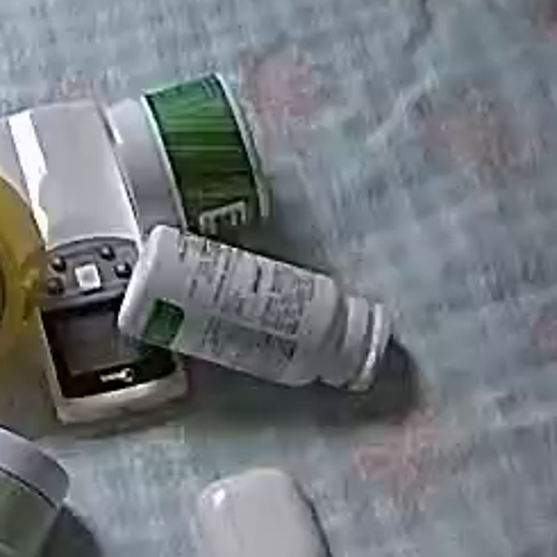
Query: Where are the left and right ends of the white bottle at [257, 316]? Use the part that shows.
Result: [130, 278] and [386, 352]
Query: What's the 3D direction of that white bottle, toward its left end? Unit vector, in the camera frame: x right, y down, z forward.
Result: [-0.94, -0.29, -0.20]
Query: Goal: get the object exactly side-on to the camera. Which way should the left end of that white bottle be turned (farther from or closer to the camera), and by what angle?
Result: turn it 11 deg farther from the camera
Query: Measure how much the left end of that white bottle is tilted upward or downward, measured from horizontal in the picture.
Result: 16 deg upward
